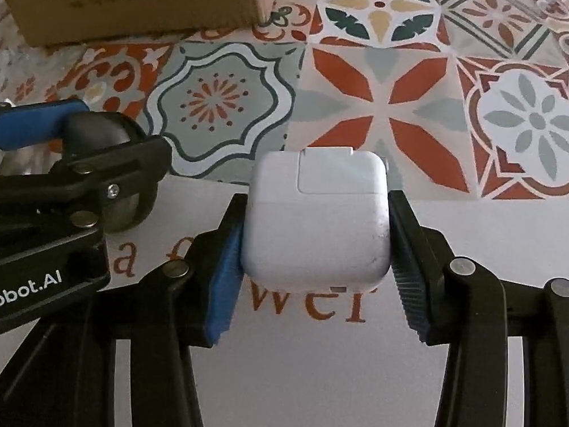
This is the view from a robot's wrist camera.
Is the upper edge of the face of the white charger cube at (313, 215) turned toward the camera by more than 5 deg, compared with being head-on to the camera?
No
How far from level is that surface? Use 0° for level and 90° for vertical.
3 deg
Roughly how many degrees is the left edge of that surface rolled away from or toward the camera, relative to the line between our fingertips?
4 deg away from the camera
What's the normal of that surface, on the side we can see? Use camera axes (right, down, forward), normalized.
x=-0.15, y=-0.34, z=-0.93
